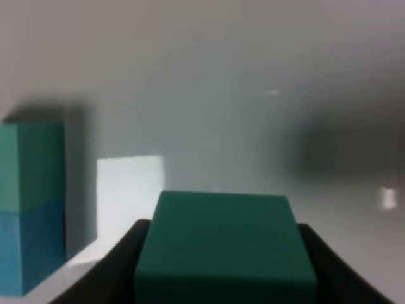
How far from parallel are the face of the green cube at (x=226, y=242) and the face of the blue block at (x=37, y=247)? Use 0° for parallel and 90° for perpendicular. 85°.
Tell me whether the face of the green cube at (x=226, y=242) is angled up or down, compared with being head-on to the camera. Up.
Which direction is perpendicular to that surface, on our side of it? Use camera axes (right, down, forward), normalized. [0.04, -0.94, -0.35]
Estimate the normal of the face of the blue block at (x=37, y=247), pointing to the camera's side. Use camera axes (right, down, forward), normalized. [0.99, 0.00, -0.14]
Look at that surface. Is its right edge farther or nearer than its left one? Farther.
